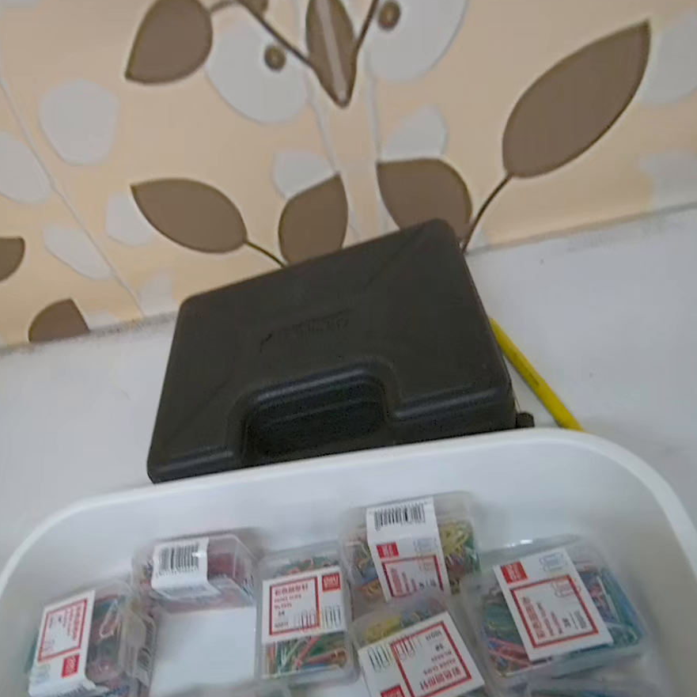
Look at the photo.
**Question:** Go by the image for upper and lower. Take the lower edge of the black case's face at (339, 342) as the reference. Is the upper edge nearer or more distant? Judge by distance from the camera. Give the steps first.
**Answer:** Normal (right, down, forward): [-0.25, -0.72, -0.65]
Result: More distant.

